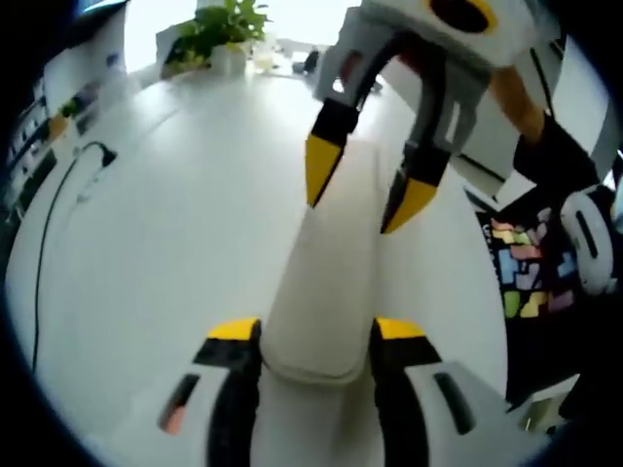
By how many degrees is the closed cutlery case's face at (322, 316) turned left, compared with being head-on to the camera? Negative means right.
-8
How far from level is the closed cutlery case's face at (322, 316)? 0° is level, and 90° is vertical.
1 deg
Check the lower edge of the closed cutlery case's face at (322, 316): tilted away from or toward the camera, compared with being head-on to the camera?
Toward
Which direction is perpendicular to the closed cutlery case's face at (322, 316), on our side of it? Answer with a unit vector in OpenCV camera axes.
x=0.09, y=-0.58, z=-0.81
